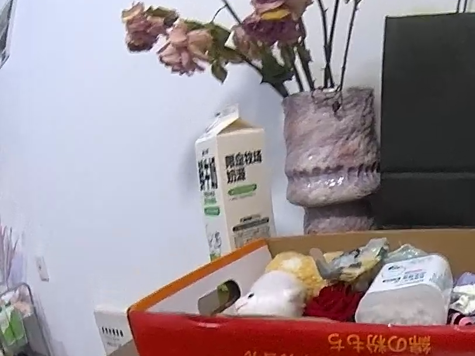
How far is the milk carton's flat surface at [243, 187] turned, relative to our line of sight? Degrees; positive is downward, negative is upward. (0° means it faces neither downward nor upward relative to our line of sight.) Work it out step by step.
Normal (right, down, forward): [0.43, -0.04, -0.90]
Result: -2
